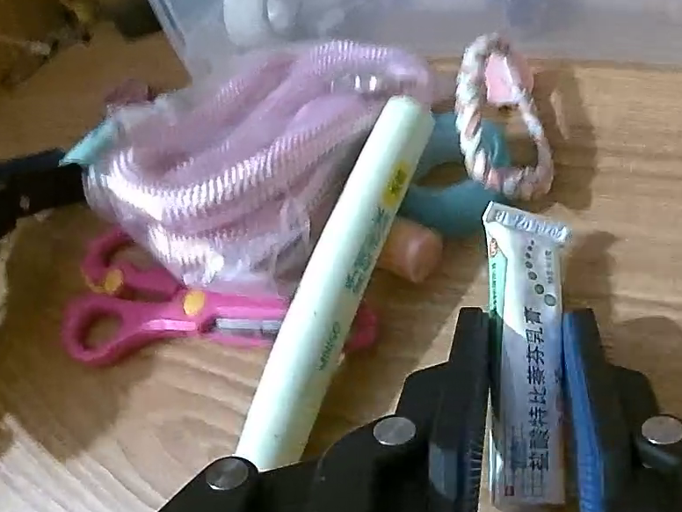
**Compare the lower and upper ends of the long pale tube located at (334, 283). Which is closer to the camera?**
Lower

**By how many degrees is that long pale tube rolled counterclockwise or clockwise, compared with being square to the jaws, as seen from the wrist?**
21° CW

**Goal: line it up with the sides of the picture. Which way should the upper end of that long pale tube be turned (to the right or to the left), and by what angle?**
Turn it 22° left

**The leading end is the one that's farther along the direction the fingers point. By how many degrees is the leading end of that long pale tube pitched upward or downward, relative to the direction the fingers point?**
48° up

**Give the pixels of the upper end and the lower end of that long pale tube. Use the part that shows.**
(416, 98) and (266, 472)

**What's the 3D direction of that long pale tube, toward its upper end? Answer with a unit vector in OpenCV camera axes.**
[0.39, -0.89, 0.23]

